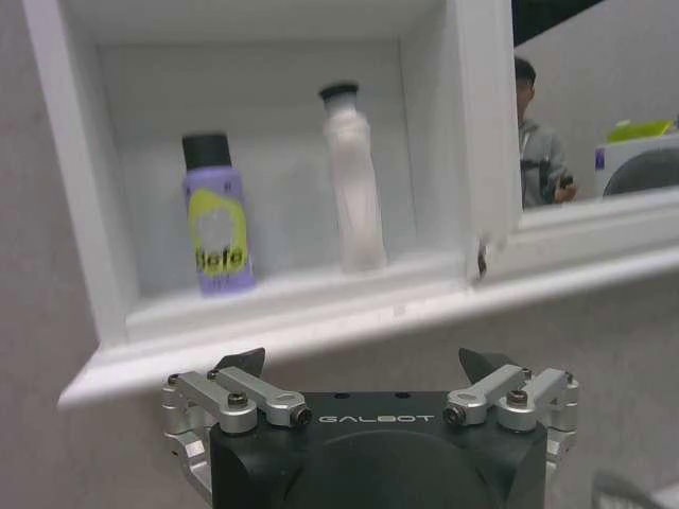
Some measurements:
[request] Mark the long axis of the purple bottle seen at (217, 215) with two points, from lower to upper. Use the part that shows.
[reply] (228, 292) and (205, 133)
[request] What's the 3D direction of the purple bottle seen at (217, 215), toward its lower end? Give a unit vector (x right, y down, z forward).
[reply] (0.11, 0.99, 0.11)
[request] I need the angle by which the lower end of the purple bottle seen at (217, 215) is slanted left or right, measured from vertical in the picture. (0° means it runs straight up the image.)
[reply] 8° right
